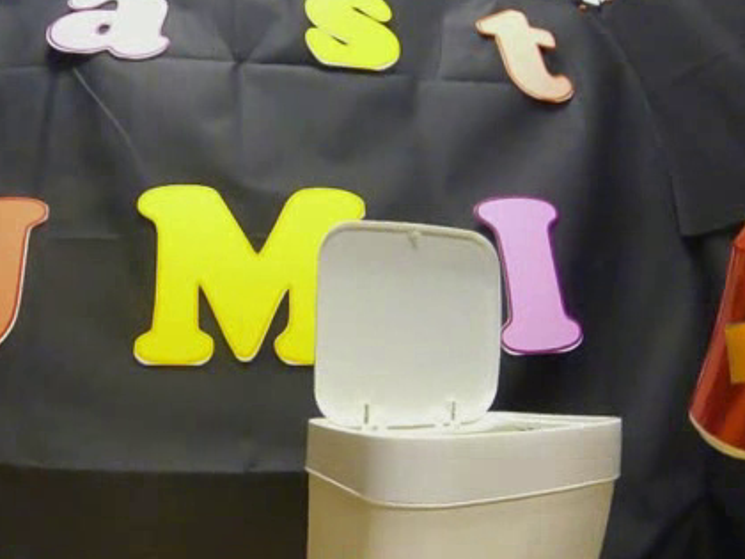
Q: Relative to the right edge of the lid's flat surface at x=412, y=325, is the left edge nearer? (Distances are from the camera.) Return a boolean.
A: True
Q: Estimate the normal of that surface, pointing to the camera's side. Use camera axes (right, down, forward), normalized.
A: x=0.40, y=-0.13, z=-0.91
